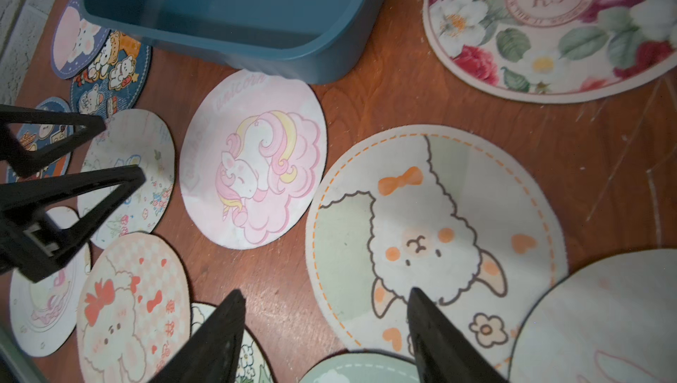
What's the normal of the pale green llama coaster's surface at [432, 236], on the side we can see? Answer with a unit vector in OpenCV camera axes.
(-0.28, -0.07, -0.96)
